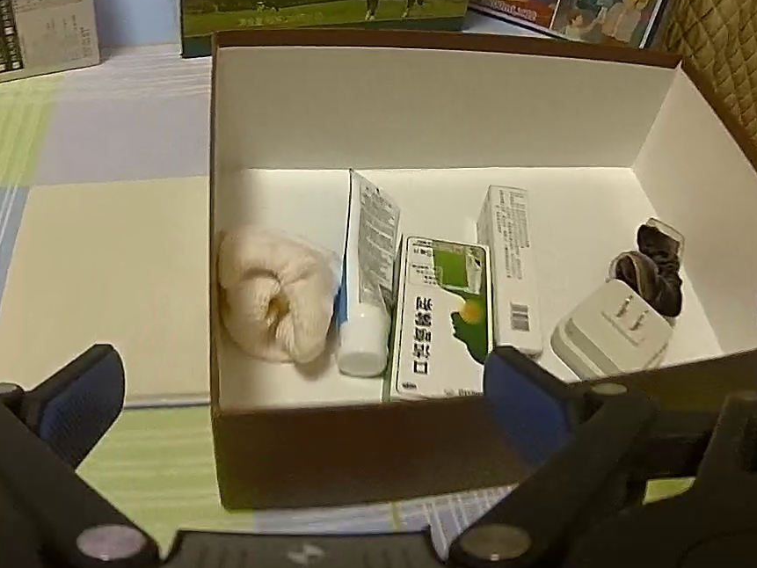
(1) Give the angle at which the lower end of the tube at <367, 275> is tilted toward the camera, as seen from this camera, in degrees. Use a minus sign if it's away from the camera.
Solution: 43
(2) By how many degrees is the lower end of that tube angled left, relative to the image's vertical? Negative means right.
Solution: 5
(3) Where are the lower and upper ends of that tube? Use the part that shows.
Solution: <358, 376> and <375, 173>
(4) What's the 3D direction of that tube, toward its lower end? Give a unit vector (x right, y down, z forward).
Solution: [-0.05, 0.75, -0.66]
